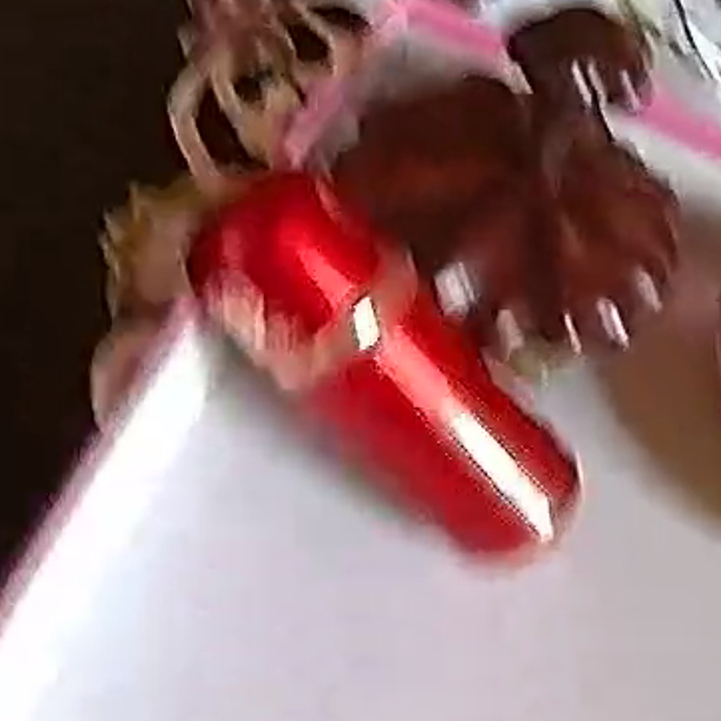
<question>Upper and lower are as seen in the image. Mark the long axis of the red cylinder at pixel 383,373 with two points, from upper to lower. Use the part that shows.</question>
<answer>217,201 and 551,543</answer>
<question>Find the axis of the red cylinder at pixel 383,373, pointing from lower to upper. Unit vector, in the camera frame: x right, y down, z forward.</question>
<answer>(-0.66, -0.67, -0.35)</answer>
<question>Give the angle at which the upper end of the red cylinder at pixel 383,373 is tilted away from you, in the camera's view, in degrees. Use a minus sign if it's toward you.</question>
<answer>-22</answer>
